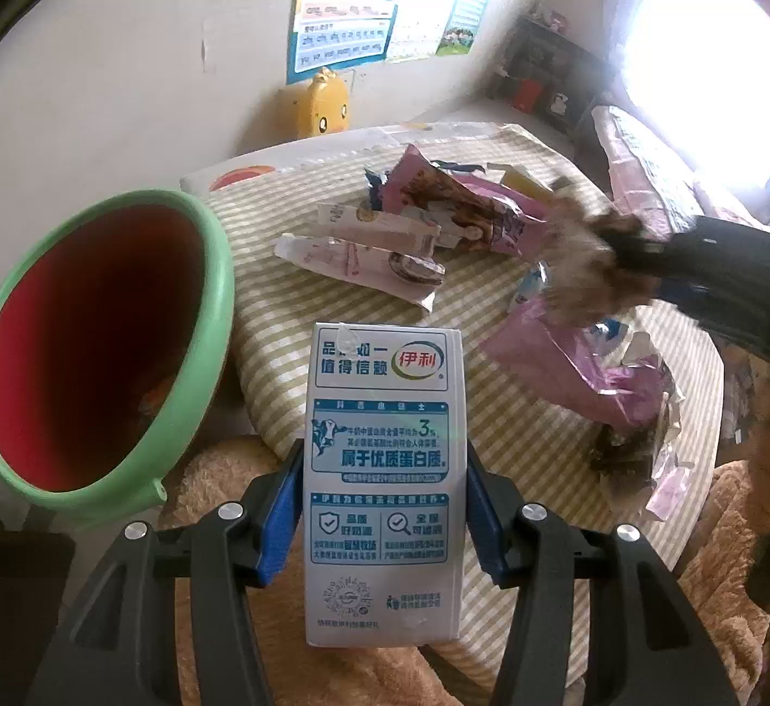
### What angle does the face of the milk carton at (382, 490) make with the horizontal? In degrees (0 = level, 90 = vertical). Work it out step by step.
Normal (right, down, forward): x=0.09, y=-0.33, z=-0.94
Up: x=0.22, y=-0.44, z=-0.87
Result: 10 degrees.

